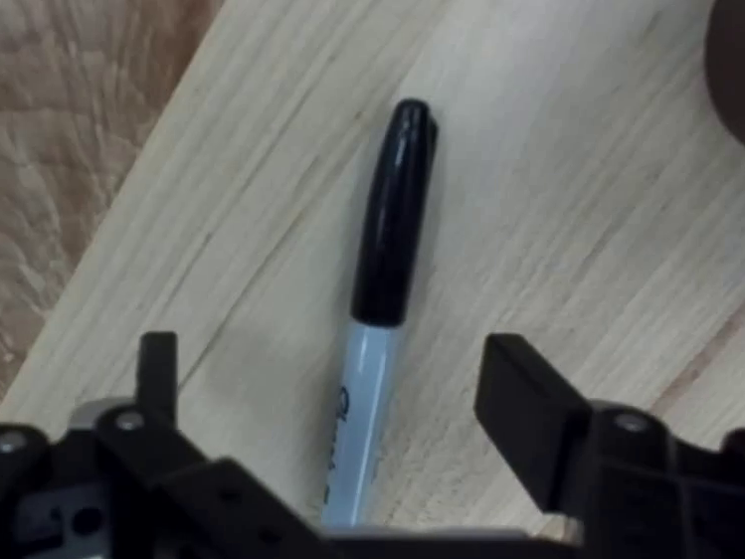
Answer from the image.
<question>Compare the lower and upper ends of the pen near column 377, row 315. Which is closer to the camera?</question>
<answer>upper</answer>
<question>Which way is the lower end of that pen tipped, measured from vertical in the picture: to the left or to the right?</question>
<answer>left</answer>
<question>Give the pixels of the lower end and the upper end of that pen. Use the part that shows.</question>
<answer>column 340, row 529 and column 413, row 99</answer>
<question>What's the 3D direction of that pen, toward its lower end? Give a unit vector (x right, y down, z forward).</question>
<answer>x=-0.15, y=0.95, z=0.26</answer>
